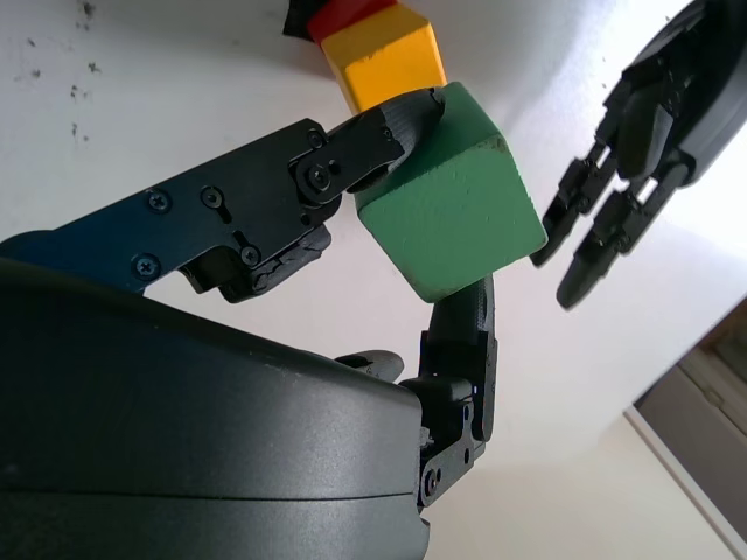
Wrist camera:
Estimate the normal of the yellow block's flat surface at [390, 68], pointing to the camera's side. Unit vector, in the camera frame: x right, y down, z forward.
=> [0.23, 0.62, -0.75]
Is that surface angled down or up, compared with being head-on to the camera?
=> Down.
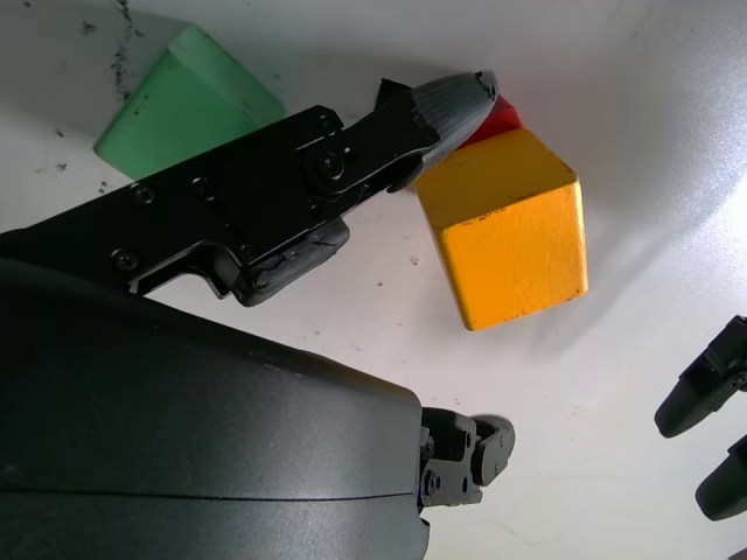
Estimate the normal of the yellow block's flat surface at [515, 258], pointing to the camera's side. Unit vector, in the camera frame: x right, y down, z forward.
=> [0.08, 0.57, -0.82]
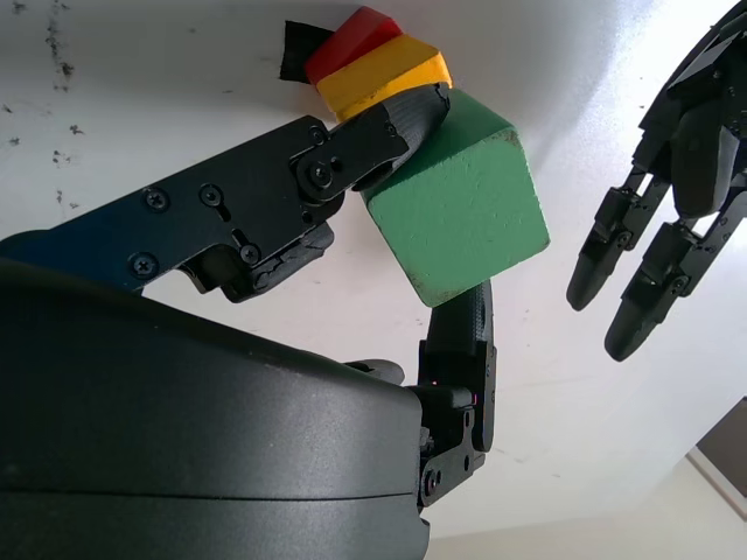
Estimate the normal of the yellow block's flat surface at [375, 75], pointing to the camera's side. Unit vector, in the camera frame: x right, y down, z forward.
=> [-0.41, -0.65, -0.64]
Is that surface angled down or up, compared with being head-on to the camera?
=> Up.
